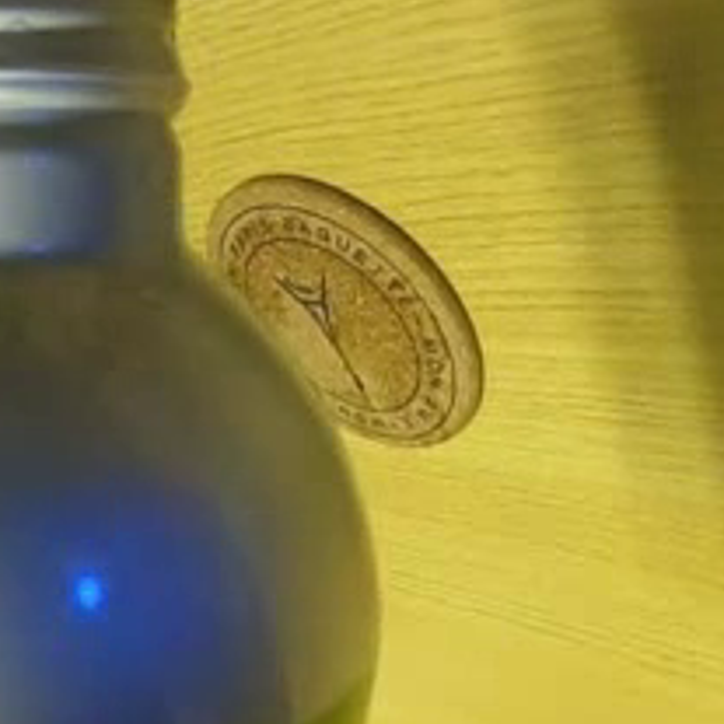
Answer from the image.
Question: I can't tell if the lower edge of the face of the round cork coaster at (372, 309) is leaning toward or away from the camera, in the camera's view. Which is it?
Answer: Away

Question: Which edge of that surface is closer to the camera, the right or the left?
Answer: The right edge

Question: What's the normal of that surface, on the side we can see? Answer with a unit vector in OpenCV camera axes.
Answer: (-0.58, 0.57, -0.58)

